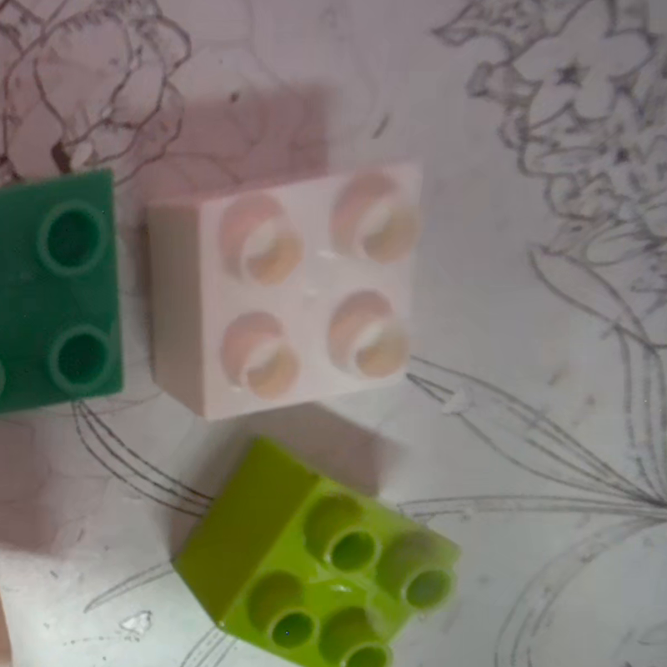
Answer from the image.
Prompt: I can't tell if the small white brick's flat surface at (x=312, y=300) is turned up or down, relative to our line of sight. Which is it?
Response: Down.

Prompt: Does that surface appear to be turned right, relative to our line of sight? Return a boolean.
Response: True

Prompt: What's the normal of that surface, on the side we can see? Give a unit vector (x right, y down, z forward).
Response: [0.57, 0.24, -0.78]

